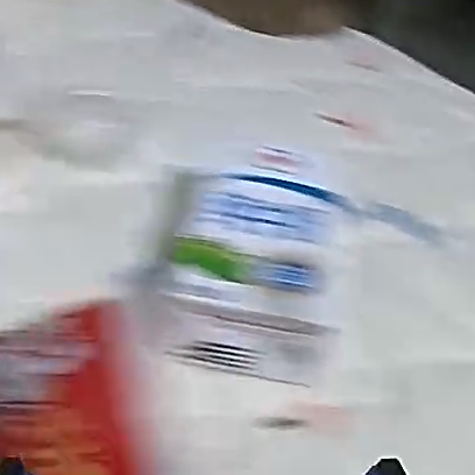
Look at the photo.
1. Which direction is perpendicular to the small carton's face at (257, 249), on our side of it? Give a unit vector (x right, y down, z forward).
(0.14, -0.70, -0.70)
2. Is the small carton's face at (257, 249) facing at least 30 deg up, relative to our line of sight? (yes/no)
yes
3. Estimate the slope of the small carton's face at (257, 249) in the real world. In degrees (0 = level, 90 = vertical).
2 deg
